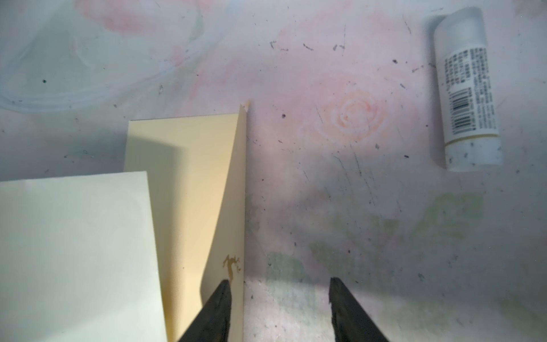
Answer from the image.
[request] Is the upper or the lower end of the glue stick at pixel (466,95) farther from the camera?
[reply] Upper
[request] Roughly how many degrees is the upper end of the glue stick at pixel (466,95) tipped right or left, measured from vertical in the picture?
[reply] 4° left
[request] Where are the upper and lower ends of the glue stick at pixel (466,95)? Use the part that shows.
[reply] (460,9) and (472,171)
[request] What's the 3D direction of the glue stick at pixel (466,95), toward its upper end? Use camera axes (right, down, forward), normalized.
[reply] (0.05, -0.98, 0.17)
